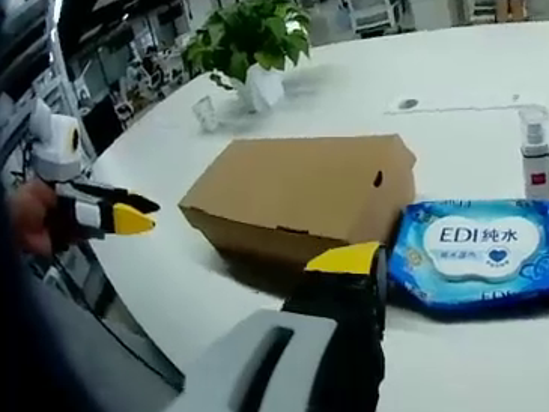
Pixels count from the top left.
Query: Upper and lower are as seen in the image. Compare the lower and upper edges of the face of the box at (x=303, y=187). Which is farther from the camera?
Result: The upper edge.
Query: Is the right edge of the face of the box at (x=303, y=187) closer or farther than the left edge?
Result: Closer.
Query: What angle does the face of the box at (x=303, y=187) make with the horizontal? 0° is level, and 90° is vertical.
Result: 1°.
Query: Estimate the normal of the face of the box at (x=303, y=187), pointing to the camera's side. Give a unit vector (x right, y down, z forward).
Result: [-0.47, -0.69, -0.55]
